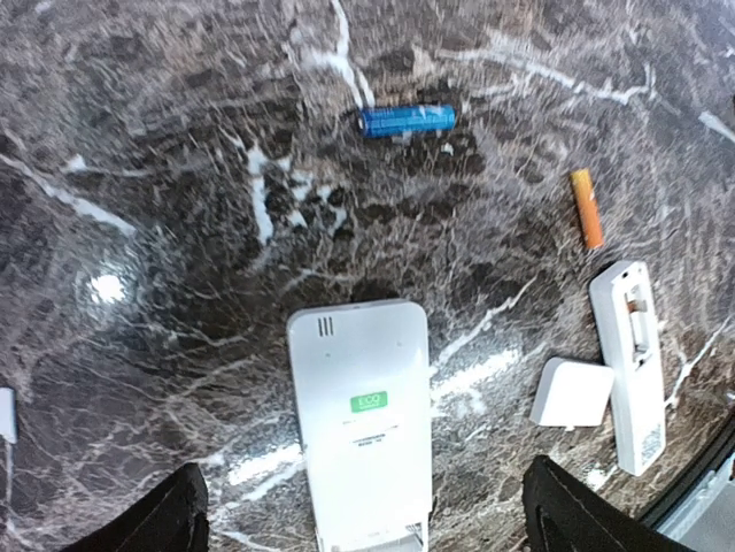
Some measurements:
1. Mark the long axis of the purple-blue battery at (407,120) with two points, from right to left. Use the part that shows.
(454,117) and (359,124)
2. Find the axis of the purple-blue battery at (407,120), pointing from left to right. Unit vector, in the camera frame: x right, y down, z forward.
[0.95, -0.19, 0.23]
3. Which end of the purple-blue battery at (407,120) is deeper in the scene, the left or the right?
the right end
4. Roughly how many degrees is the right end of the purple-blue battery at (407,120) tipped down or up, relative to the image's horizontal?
4° up
